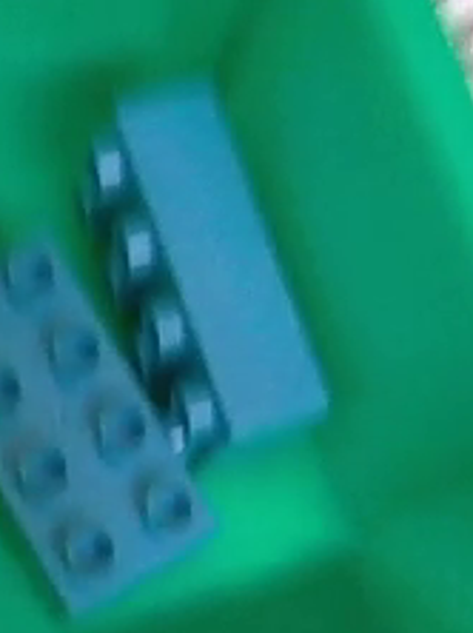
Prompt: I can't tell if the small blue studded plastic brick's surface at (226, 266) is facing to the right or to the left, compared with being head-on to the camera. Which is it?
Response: Right

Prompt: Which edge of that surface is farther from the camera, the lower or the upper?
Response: Upper

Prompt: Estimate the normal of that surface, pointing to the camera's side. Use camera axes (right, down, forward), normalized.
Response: x=0.21, y=-0.34, z=-0.92

